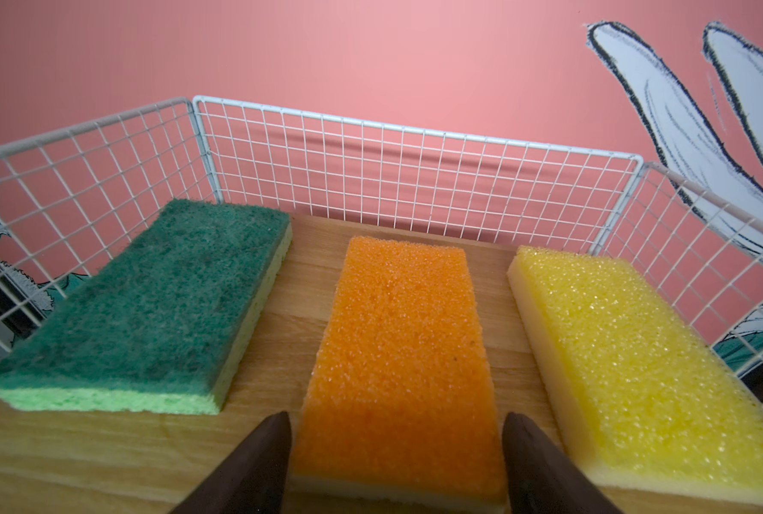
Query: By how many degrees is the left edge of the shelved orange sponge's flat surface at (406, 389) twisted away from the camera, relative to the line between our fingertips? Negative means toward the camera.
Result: -5
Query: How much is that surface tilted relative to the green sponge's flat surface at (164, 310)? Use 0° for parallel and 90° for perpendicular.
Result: 3 degrees
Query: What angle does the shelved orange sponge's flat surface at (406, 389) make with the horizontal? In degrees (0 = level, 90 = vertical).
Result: 2 degrees
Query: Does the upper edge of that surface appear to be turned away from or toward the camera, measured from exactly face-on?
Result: away
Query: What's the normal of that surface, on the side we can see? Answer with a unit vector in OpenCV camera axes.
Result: [0.06, -0.77, -0.64]
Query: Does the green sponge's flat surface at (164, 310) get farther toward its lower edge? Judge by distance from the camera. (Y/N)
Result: N
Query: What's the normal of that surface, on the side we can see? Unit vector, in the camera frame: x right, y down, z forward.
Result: [0.10, -0.78, -0.61]
